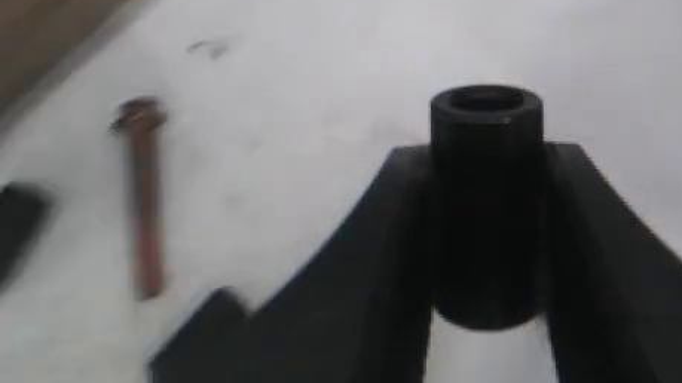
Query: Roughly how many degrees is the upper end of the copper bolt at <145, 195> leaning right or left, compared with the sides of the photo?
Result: left by 4 degrees
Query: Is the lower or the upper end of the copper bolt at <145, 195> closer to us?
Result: lower
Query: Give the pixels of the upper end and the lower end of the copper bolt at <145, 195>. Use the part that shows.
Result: <138, 98> and <152, 298>
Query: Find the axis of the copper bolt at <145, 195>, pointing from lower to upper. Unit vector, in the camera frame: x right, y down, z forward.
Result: (-0.21, -0.94, 0.27)
